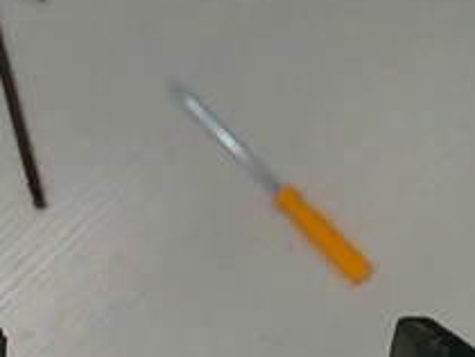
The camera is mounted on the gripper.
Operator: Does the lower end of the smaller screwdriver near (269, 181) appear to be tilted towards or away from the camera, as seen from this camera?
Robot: Towards
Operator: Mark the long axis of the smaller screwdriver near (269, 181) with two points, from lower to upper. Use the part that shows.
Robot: (365, 278) and (172, 84)
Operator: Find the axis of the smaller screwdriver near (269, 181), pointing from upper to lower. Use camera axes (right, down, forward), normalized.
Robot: (0.67, 0.68, -0.29)
